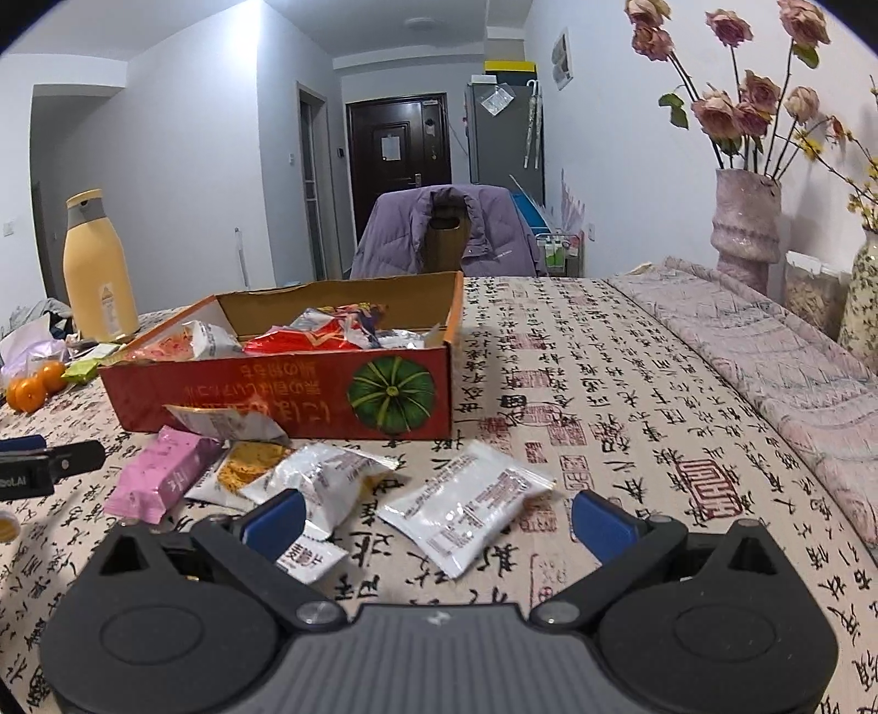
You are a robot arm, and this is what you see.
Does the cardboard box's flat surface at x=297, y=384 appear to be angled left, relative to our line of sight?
Yes.
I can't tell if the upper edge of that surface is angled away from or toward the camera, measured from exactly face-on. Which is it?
Toward the camera.
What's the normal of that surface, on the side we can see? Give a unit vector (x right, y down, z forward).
x=-0.07, y=0.46, z=-0.89
